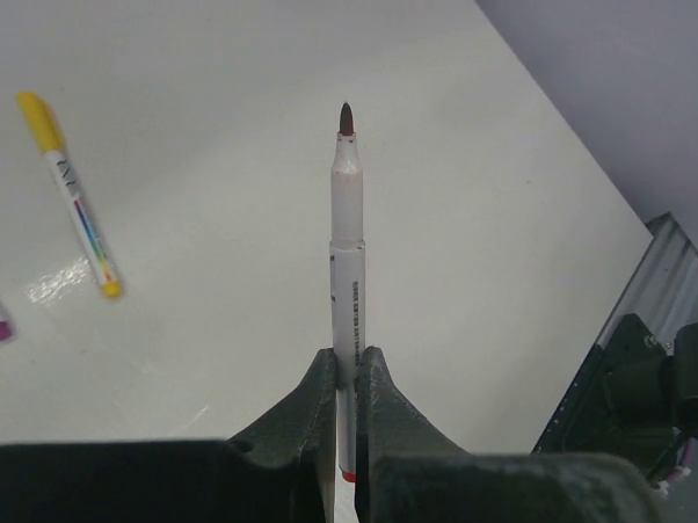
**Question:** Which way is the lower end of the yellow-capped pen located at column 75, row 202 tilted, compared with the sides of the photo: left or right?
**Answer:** Right

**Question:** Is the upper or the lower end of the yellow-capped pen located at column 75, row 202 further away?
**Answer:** Upper

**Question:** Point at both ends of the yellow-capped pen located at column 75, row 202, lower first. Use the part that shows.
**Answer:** column 113, row 297 and column 29, row 92

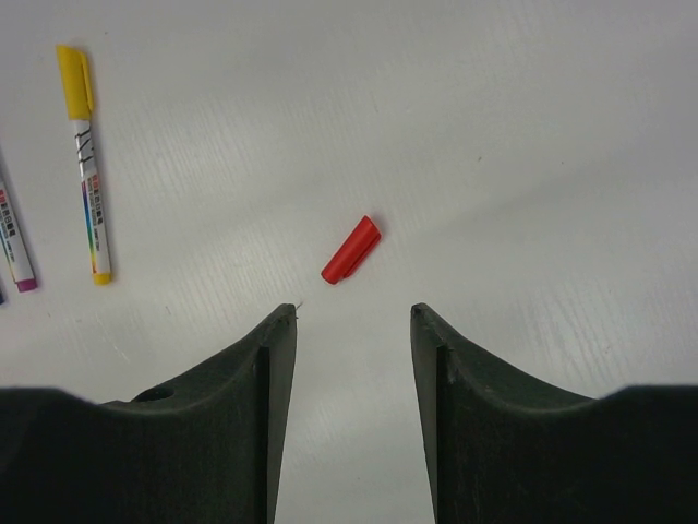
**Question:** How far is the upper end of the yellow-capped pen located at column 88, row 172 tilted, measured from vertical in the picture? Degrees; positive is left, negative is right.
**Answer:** 8

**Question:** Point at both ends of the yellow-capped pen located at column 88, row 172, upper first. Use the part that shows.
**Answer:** column 70, row 46 and column 104, row 284

